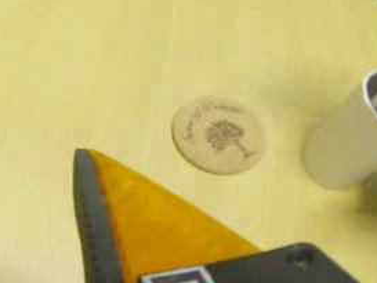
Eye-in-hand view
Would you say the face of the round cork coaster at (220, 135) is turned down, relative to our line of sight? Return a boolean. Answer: False
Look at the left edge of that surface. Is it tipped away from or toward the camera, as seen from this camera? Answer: Toward
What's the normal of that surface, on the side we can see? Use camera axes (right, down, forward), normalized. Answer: x=0.35, y=-0.51, z=-0.79
